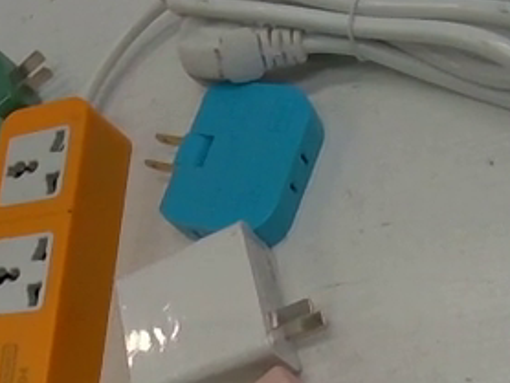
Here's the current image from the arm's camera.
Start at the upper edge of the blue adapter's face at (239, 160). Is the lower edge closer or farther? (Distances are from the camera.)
Closer
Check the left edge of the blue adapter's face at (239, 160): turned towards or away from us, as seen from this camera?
Away
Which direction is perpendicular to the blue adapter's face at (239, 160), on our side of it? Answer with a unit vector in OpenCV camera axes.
(-0.44, -0.48, -0.76)
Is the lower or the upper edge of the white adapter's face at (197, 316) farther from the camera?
Upper
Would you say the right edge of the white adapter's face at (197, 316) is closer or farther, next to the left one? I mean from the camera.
Closer
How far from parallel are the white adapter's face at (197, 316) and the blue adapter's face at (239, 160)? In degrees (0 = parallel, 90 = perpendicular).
3 deg
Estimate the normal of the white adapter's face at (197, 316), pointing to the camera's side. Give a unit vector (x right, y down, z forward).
(-0.40, -0.48, -0.78)
